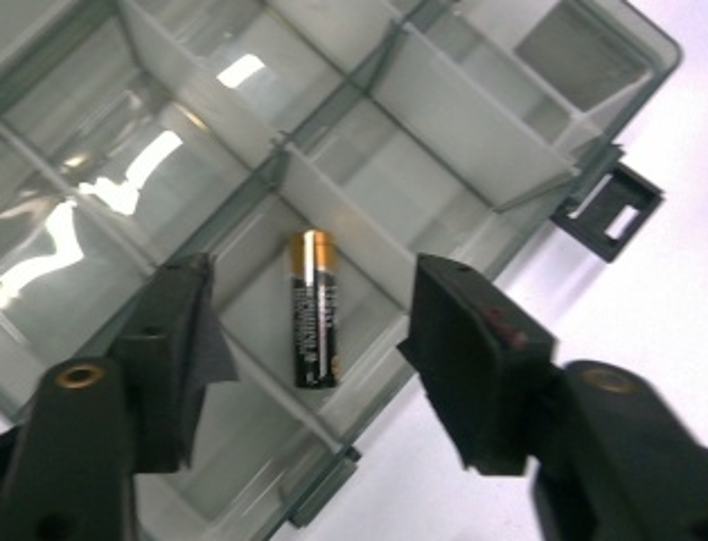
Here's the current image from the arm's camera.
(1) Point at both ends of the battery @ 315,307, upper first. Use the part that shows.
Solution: 314,230 and 316,386
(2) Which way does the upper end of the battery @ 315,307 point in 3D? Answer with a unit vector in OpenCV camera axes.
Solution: (-0.02, -1.00, 0.09)
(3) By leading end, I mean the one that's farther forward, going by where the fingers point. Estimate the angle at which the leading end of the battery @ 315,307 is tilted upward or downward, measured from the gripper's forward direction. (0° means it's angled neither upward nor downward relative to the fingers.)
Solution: upward by 67 degrees
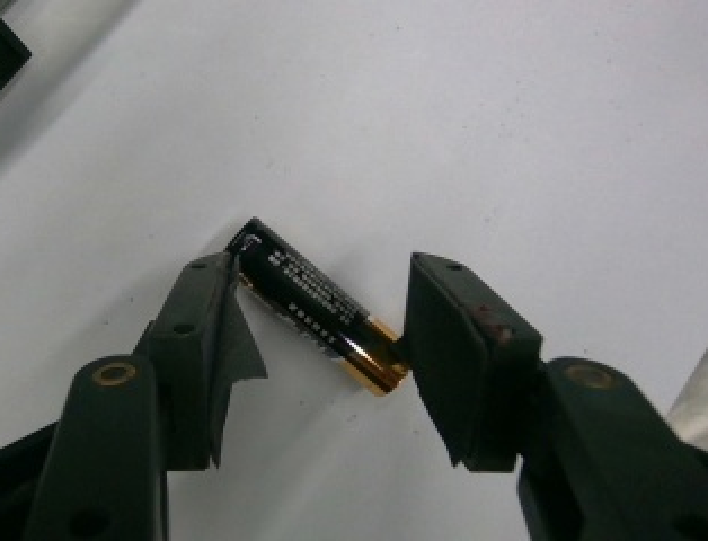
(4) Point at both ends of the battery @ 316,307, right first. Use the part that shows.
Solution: 403,379 and 232,238
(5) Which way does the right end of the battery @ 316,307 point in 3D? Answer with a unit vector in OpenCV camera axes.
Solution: (0.76, 0.63, 0.16)
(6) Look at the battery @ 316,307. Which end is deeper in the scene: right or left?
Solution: the right end
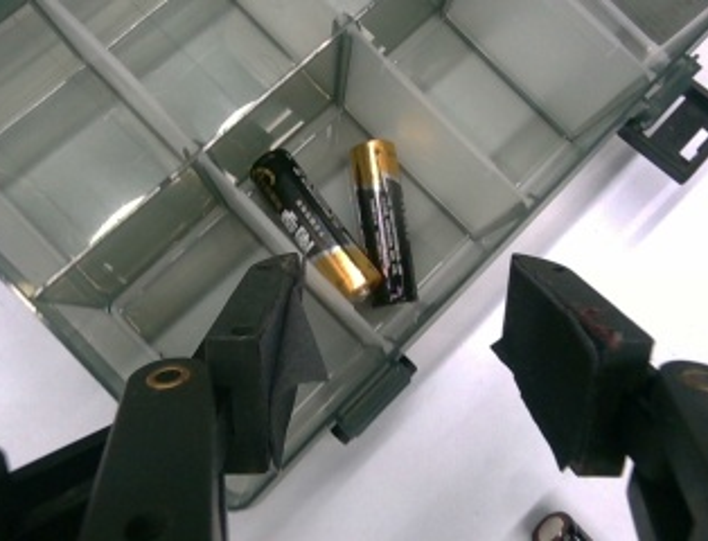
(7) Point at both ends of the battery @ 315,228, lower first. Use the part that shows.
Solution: 367,295 and 260,157
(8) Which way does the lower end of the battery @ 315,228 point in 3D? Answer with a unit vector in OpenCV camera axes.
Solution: (0.60, 0.77, -0.21)
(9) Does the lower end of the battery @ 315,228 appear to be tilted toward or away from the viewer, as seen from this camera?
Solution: toward the viewer
